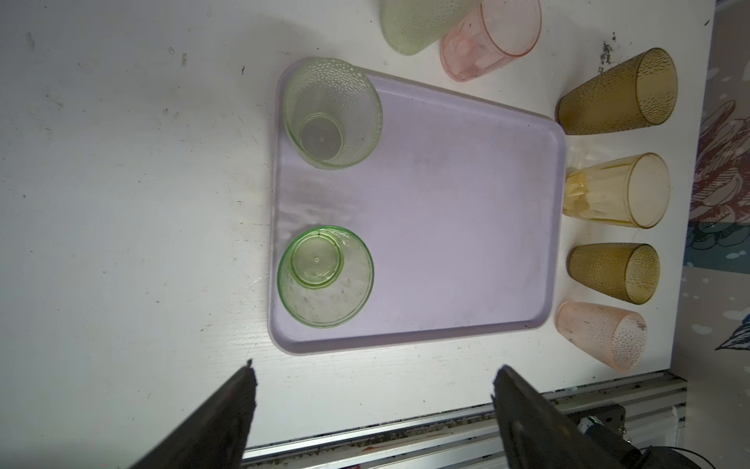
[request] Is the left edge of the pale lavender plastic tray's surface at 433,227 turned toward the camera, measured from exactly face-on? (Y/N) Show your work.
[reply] Normal (right, down, forward): [0.33, 0.09, -0.94]
Result: Y
